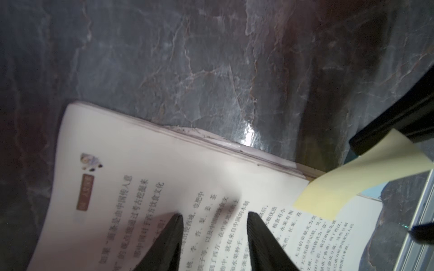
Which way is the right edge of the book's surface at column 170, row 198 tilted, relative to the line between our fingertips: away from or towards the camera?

away

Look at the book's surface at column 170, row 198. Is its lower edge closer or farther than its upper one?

farther

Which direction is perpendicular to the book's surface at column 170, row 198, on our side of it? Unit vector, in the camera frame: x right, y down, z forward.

x=0.26, y=0.15, z=-0.95

